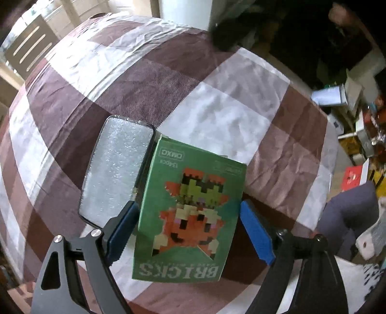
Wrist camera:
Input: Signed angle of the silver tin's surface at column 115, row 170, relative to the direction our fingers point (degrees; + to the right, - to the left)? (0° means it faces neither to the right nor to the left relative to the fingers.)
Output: 0
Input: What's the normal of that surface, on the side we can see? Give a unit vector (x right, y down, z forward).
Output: (0.04, -0.20, -0.98)
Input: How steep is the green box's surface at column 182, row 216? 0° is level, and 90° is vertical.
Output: 13°
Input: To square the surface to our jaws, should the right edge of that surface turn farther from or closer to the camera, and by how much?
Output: turn it 14° closer to the camera
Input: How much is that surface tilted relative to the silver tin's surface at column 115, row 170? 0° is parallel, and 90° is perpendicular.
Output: 14°
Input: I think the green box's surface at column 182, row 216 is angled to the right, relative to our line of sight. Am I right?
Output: yes
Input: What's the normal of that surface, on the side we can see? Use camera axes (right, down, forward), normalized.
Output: (0.27, -0.16, -0.95)
